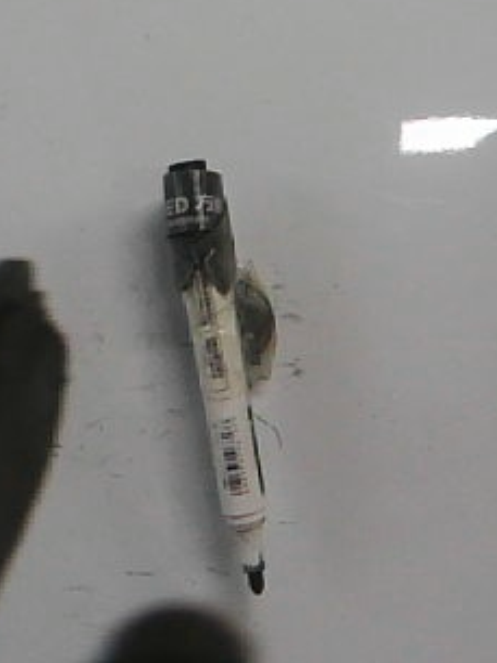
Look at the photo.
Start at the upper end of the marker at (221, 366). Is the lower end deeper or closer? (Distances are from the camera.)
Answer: deeper
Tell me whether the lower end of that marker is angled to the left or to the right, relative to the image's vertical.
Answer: to the right
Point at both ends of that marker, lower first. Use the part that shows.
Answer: (258, 594) and (186, 161)
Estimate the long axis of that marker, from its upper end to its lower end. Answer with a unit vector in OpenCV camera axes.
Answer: x=0.17, y=0.97, z=0.17
